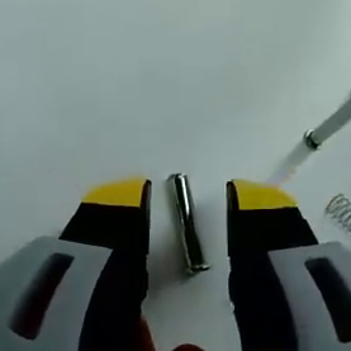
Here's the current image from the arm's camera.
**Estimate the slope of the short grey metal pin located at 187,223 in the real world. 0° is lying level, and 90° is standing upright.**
6 deg

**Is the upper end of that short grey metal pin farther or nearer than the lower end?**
farther

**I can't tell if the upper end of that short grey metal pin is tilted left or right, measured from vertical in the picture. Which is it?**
left

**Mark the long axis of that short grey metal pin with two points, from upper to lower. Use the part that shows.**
179,173 and 196,273

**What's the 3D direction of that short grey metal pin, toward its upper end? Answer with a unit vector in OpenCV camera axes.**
x=-0.12, y=-0.93, z=0.34

